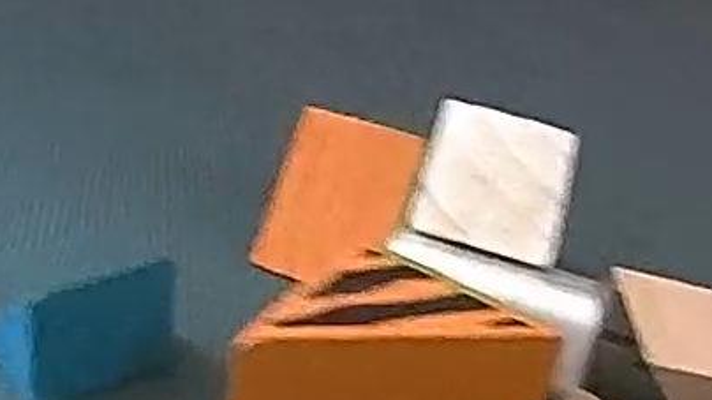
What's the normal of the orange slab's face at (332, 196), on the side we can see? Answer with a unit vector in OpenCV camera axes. x=-0.20, y=-0.34, z=-0.92
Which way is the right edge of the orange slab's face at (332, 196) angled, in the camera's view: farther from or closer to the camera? closer
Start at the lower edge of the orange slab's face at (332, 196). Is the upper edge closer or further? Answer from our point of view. further
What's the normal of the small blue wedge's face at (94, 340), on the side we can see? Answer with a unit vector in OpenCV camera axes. x=0.63, y=0.46, z=-0.62
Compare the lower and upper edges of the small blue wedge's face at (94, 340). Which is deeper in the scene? lower
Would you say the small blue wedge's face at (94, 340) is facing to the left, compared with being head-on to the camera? no
